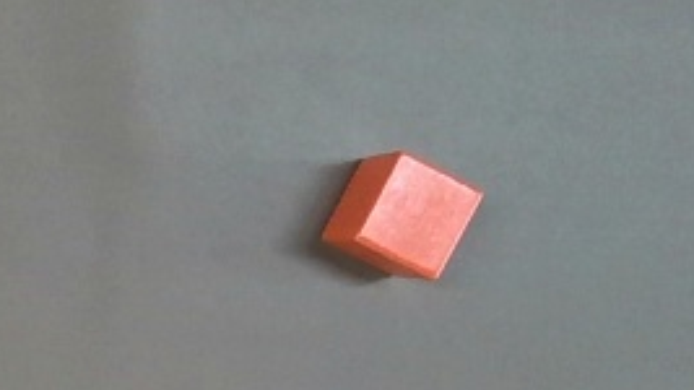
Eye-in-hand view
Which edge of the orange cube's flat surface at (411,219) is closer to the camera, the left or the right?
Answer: left
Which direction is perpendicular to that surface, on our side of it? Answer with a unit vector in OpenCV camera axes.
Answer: (0.35, 0.00, -0.94)
